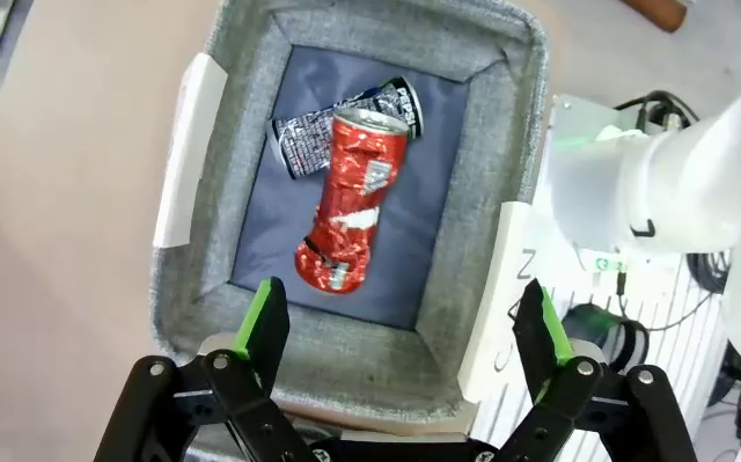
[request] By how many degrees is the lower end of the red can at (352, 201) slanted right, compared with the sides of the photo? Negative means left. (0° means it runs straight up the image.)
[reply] -17
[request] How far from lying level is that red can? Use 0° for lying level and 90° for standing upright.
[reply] 21°
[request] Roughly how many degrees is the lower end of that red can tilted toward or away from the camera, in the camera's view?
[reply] away from the camera by 21°
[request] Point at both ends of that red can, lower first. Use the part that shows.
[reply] (325, 290) and (379, 113)
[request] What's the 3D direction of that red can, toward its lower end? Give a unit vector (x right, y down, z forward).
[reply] [-0.29, 0.87, 0.39]
